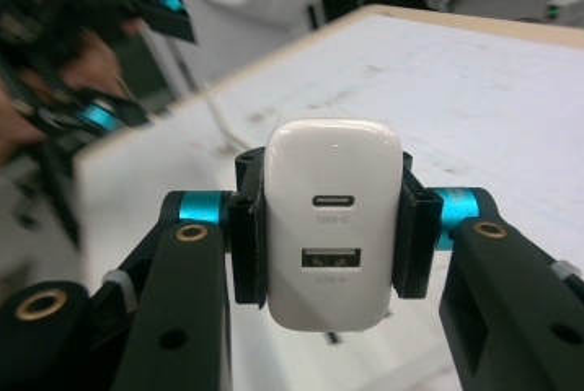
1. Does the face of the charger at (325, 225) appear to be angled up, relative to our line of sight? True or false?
False.
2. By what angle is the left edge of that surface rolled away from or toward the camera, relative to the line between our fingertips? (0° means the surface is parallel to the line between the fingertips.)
2 degrees away from the camera.
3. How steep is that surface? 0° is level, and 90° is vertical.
62 degrees.
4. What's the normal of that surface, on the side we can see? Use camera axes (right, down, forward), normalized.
x=-0.04, y=0.23, z=-0.97
